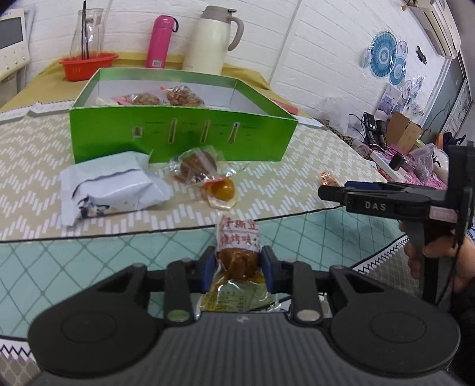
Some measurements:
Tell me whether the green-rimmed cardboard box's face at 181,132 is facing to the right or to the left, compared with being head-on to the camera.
To the right
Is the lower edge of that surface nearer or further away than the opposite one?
Further away
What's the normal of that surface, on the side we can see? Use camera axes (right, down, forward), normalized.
x=0.39, y=0.68, z=-0.62
